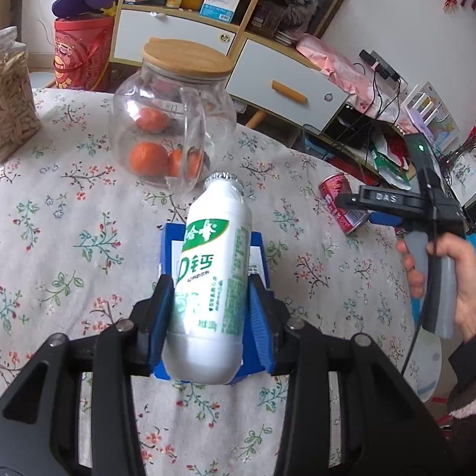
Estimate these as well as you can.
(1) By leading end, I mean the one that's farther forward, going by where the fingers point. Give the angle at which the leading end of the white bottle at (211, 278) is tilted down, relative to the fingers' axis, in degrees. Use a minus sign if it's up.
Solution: -44
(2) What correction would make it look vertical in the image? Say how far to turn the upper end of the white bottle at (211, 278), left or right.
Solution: Turn it left by 7°
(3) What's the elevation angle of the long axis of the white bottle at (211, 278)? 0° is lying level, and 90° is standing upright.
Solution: 2°
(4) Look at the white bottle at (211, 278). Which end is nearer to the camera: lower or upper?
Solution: Lower
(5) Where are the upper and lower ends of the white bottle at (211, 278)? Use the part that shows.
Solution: (224, 172) and (197, 383)
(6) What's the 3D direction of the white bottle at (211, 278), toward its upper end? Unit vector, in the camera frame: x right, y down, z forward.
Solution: [0.06, -0.88, 0.47]
